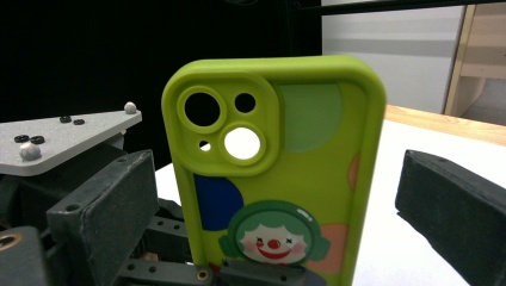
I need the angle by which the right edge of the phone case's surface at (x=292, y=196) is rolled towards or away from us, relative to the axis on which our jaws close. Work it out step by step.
Normal (right, down, forward): x=-0.12, y=0.42, z=-0.90
Line between the fingertips: x=1.00, y=0.01, z=0.01
Result: towards by 7°

